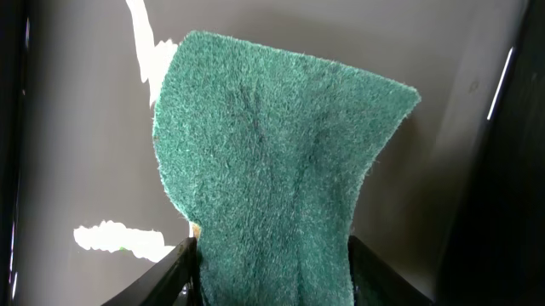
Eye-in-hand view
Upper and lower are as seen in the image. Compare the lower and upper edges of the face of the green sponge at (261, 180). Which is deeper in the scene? lower
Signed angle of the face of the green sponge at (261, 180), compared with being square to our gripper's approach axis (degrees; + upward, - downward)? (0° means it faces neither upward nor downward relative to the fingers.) 20
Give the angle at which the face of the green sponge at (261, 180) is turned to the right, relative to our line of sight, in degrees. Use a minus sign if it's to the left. -2
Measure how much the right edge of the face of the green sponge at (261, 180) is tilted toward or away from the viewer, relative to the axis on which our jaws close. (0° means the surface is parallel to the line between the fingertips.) 0°
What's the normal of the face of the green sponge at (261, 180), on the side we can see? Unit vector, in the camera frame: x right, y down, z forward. x=0.00, y=0.11, z=-0.99
